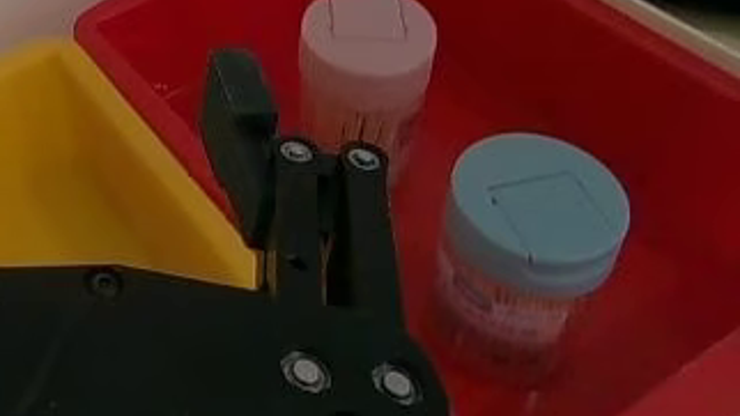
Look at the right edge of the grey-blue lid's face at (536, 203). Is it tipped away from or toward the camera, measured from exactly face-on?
away from the camera

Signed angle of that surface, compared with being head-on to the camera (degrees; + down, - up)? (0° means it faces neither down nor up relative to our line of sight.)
-35

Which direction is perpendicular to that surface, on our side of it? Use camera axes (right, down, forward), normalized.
[0.07, -0.55, -0.83]

